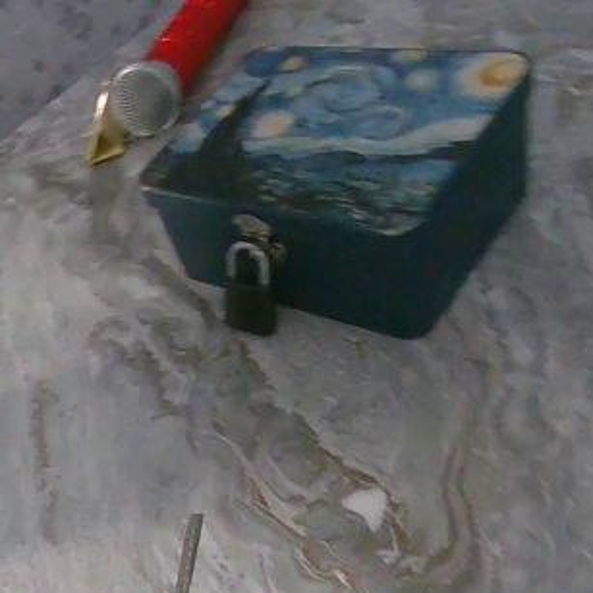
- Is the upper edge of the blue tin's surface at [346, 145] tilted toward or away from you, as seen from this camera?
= Away from me.
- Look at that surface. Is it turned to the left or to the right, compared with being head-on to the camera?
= To the left.
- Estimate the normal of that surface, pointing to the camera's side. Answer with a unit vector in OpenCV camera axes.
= x=-0.25, y=-0.68, z=-0.69
